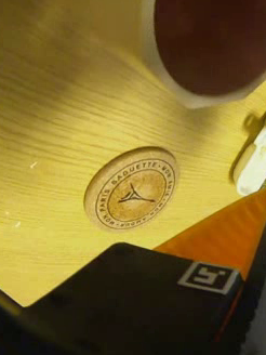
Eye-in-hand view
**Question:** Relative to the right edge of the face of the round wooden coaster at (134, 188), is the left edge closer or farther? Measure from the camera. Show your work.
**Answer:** Normal (right, down, forward): x=0.62, y=0.53, z=-0.57
Result: closer

